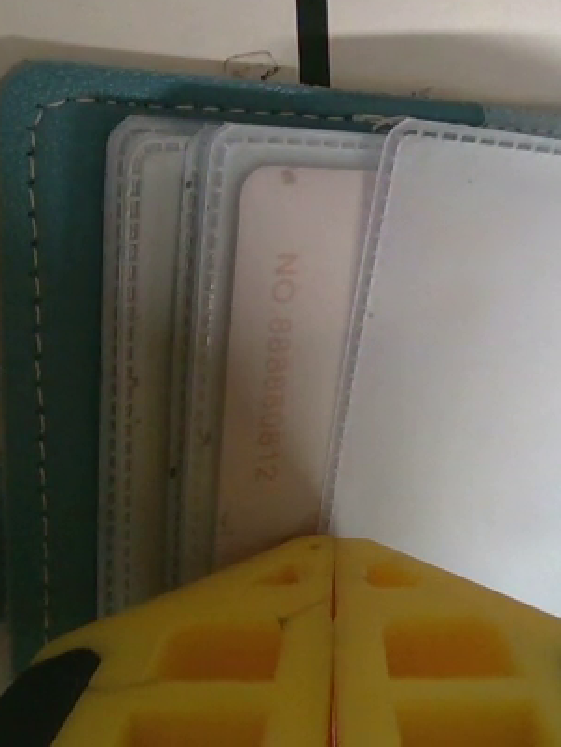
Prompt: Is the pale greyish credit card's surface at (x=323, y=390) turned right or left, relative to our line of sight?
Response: Right.

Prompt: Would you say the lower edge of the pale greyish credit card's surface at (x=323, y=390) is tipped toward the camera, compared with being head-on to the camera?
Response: No.

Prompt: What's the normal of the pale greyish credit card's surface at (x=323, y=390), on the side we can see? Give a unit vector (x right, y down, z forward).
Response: (0.27, 0.35, -0.90)

